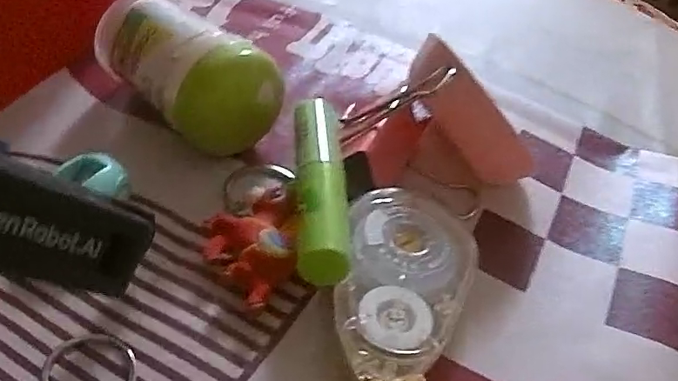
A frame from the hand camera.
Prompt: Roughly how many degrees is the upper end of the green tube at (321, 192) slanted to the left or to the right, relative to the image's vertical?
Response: 2 degrees to the left

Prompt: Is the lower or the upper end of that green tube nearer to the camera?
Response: the lower end

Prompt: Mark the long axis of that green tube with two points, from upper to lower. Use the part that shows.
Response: (317, 98) and (323, 286)

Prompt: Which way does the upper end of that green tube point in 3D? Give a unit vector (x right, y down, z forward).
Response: (-0.04, -0.68, 0.74)

